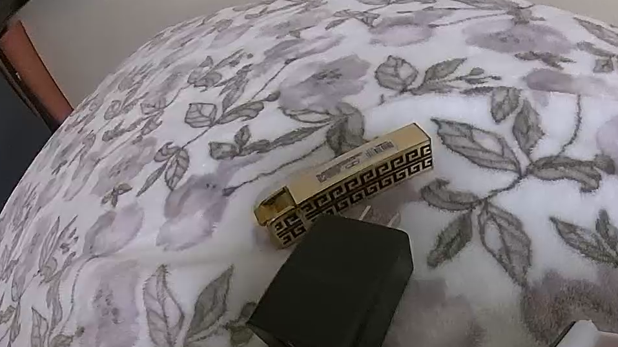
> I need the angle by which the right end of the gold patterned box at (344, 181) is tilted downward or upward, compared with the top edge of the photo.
Up by 27 degrees
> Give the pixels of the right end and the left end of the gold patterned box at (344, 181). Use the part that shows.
(432, 140) and (261, 229)
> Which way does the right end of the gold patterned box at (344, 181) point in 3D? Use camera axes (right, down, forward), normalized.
x=0.88, y=-0.47, z=0.07
